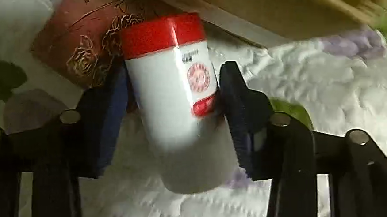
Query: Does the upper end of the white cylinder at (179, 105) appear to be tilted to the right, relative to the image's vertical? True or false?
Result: false
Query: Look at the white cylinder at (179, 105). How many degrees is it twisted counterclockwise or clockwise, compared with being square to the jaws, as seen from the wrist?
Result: 13° CCW
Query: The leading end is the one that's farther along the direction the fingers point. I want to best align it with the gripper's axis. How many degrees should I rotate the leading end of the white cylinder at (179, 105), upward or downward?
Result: turn it 67° down
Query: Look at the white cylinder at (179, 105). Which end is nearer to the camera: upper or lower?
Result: upper
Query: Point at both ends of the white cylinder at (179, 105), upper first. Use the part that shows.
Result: (160, 18) and (199, 192)
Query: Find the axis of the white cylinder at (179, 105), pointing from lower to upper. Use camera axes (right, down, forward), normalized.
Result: (-0.20, -0.94, -0.28)
